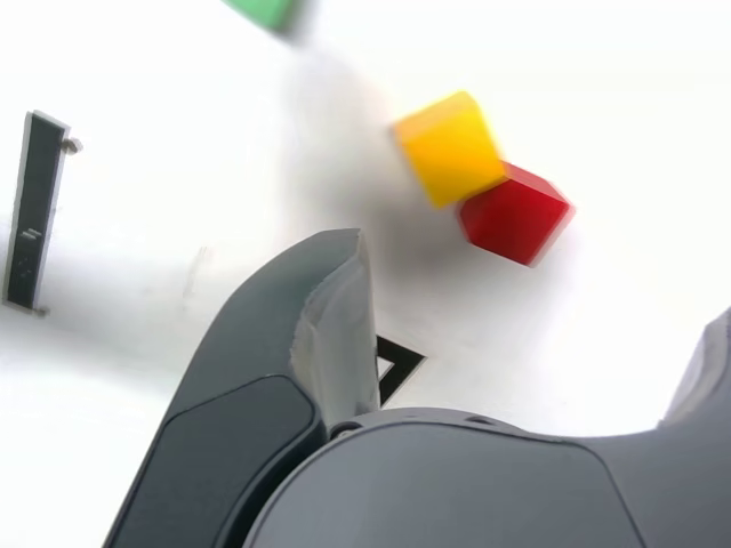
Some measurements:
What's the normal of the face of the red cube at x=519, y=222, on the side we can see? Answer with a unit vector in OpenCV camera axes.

x=-0.04, y=0.52, z=-0.86

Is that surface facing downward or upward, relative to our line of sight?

Downward.

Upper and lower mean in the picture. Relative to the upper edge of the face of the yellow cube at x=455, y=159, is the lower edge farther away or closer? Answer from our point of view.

Farther away.

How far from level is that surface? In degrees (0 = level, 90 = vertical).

3°.

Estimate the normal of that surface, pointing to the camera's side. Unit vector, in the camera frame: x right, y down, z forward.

x=-0.06, y=0.53, z=-0.85

